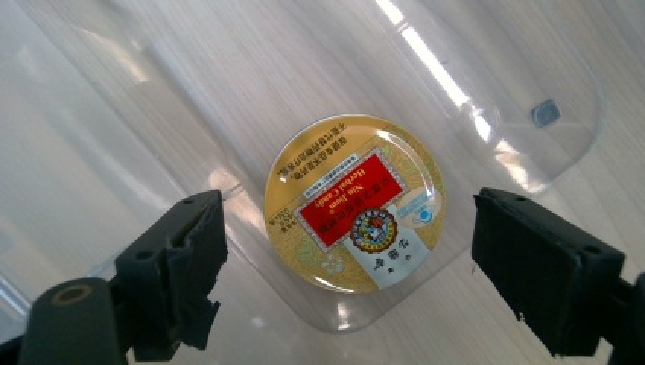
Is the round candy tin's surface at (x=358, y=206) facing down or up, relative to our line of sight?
Down.

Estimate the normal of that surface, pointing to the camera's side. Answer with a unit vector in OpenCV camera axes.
(0.02, 0.12, -0.99)

